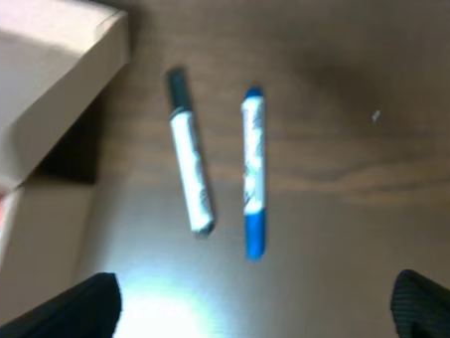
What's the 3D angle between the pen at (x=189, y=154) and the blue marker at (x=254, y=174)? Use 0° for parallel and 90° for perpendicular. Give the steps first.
Ends: upper (x=175, y=69); lower (x=203, y=236)
Axis, lower to upper (right, down, forward): x=-0.17, y=-0.98, z=0.09
Other ends: upper (x=253, y=87); lower (x=255, y=259)
Other axis, lower to upper: x=0.00, y=-1.00, z=0.05
Result: 10 degrees

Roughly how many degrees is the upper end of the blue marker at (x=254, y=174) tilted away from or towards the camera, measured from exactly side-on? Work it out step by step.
Ends: upper (x=253, y=87); lower (x=255, y=259)
Axis, lower to upper (right, down, forward): x=0.00, y=-1.00, z=0.05
Result: 2 degrees away from the camera

